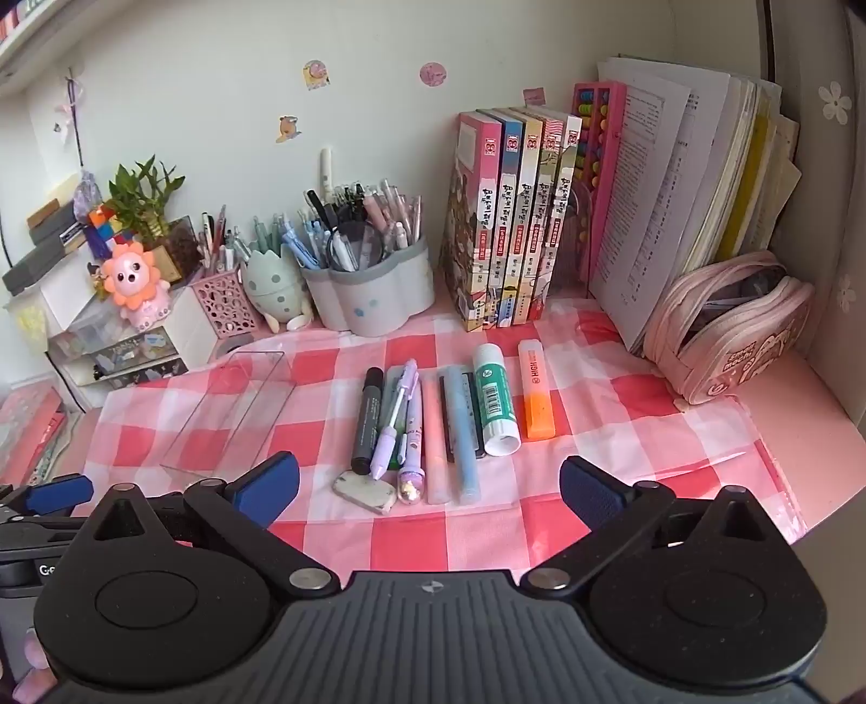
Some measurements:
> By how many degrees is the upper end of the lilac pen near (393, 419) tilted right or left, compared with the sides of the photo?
19° right
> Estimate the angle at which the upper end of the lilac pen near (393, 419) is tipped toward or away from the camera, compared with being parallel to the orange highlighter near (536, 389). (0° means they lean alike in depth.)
5° away
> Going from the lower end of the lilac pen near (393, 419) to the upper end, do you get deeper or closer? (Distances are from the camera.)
Deeper
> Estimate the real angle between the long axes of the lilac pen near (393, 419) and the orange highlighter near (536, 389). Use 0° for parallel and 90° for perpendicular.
9°
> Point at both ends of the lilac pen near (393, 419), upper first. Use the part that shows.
(414, 359) and (373, 478)
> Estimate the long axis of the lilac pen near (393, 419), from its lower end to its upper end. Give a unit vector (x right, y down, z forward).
(0.17, -0.57, 0.81)
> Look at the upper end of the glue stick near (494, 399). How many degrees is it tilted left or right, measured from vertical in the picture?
8° left
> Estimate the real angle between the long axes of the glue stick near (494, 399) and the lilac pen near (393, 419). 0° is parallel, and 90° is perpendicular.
11°
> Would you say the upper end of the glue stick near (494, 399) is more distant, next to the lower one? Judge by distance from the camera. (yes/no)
Yes
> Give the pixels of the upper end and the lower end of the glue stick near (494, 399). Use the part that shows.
(486, 343) and (502, 456)
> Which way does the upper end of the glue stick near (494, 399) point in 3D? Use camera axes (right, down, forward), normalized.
(0.00, -0.66, 0.75)
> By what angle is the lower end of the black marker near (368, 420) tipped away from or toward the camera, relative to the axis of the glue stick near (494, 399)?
7° toward
